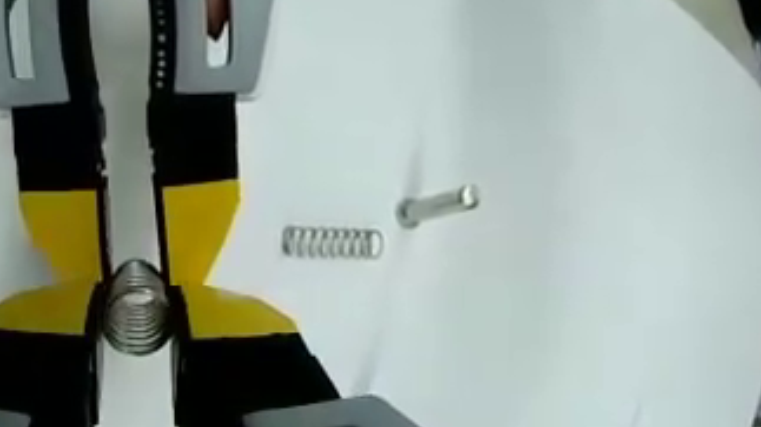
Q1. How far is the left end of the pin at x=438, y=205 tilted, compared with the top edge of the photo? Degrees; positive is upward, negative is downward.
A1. -14

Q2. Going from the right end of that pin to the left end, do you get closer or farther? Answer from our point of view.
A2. Farther.

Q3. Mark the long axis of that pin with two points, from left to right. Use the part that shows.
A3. x=397, y=215 and x=478, y=195

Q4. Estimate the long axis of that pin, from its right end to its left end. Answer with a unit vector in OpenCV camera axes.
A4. x=-0.48, y=0.09, z=0.87

